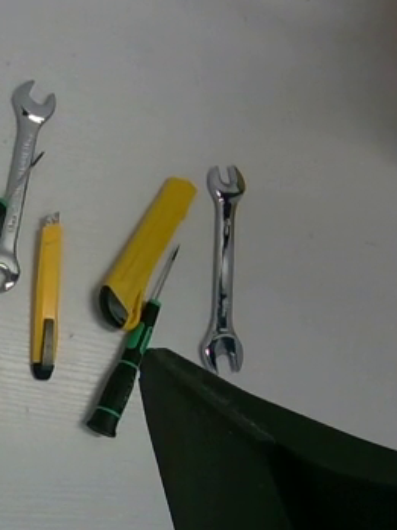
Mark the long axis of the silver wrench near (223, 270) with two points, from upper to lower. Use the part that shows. (227, 166) and (219, 372)
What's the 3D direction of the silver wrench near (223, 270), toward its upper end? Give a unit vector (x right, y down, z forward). [0.04, -0.96, 0.29]
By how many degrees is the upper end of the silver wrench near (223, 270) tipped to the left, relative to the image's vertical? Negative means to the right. -2
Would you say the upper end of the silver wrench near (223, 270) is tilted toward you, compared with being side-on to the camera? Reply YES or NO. NO
